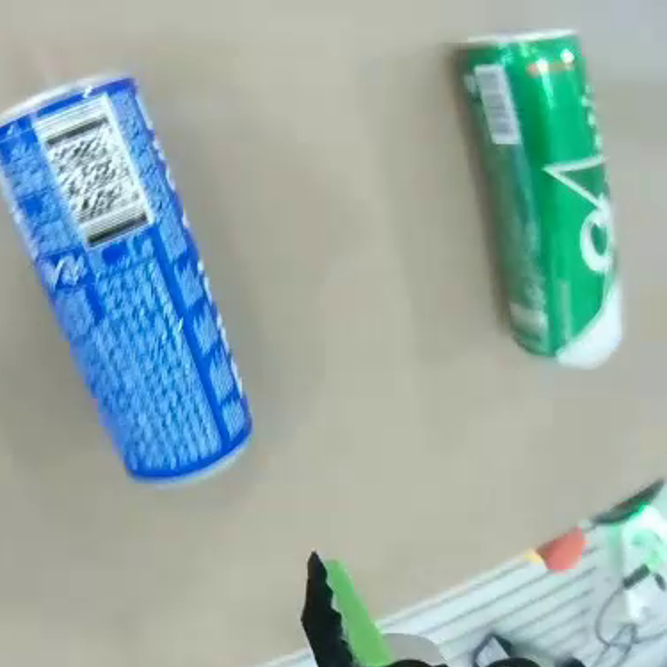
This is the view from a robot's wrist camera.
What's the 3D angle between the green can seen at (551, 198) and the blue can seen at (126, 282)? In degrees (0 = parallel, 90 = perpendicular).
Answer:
1 degree
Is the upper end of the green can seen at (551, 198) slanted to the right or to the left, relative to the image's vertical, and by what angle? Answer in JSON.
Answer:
{"direction": "left", "degrees": 9}
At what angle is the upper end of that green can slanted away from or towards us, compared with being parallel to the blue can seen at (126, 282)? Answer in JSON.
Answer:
{"direction": "away", "degrees": 1}
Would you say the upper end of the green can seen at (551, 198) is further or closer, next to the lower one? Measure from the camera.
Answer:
closer
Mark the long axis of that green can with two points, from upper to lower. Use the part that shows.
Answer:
(512, 33) and (568, 367)
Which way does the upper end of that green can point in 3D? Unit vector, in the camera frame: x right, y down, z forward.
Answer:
(-0.21, -0.91, -0.36)
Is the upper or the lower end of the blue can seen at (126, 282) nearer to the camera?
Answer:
the upper end
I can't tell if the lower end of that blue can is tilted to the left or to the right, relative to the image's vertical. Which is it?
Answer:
right
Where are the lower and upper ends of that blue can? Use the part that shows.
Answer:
(195, 476) and (53, 90)
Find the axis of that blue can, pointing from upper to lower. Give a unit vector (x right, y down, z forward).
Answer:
(0.20, 0.90, 0.38)
